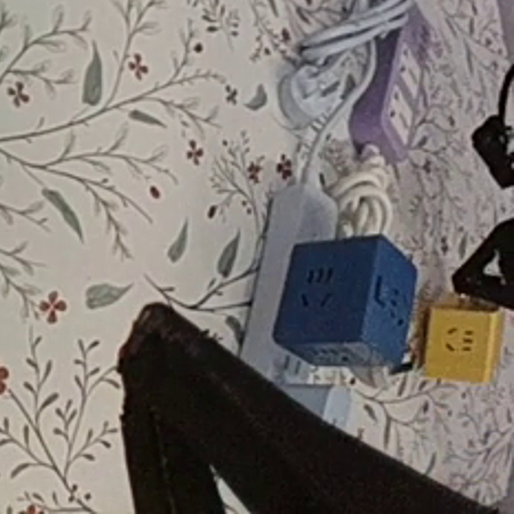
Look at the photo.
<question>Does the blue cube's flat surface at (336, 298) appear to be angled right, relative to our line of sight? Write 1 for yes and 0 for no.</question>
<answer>0</answer>
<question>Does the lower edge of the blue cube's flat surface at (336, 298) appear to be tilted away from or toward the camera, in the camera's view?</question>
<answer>toward</answer>
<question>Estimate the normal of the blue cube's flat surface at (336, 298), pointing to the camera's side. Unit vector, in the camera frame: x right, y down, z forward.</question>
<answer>x=-0.53, y=-0.35, z=-0.77</answer>
